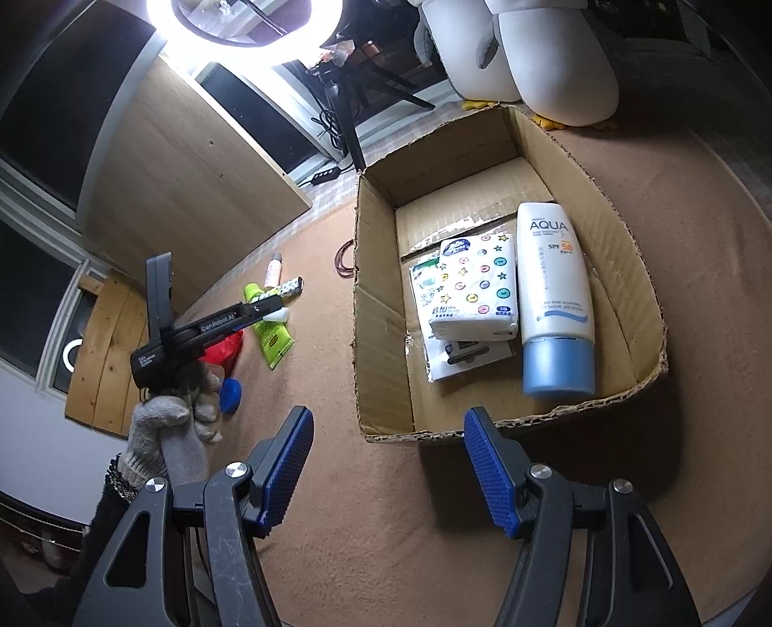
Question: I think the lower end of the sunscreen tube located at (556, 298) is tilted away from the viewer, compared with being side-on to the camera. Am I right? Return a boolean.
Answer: false

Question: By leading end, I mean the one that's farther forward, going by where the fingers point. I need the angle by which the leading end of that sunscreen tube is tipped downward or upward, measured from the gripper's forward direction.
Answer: 54° up

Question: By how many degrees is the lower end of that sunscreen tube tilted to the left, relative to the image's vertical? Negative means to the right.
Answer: -5

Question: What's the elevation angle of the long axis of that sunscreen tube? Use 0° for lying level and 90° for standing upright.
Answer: 2°

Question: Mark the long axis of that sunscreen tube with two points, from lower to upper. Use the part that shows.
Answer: (559, 397) and (541, 200)

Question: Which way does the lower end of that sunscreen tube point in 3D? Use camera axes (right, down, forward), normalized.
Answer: [-0.18, 0.89, -0.42]

